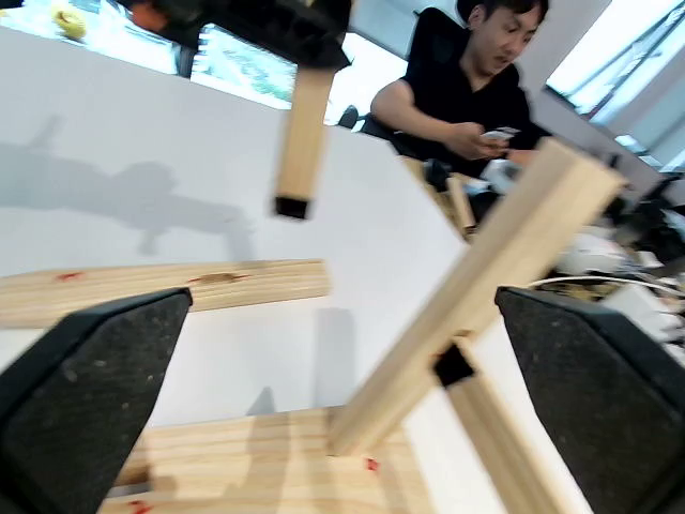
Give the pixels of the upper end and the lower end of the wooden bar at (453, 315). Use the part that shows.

(589, 156) and (334, 455)

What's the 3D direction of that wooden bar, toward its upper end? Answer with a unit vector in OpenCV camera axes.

(0.46, -0.80, -0.40)

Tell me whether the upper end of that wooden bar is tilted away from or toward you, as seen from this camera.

Toward

